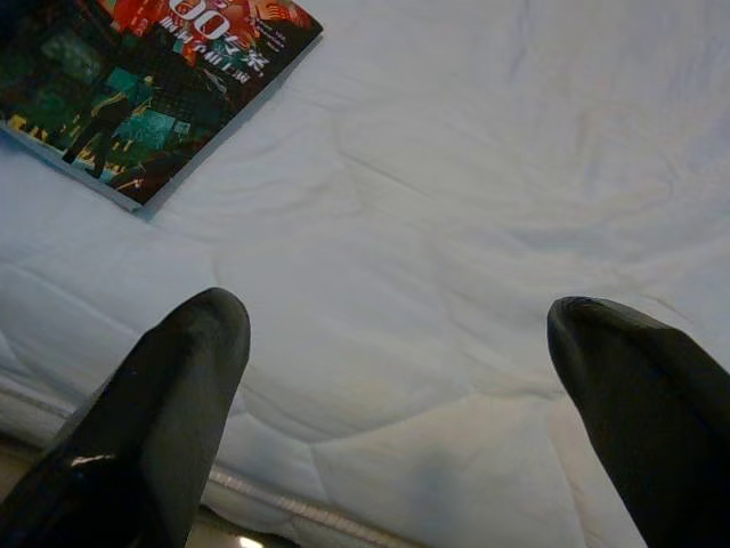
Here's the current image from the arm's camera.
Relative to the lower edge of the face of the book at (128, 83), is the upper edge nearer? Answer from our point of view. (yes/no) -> no
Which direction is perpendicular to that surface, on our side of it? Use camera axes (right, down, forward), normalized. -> x=0.22, y=-0.43, z=-0.88
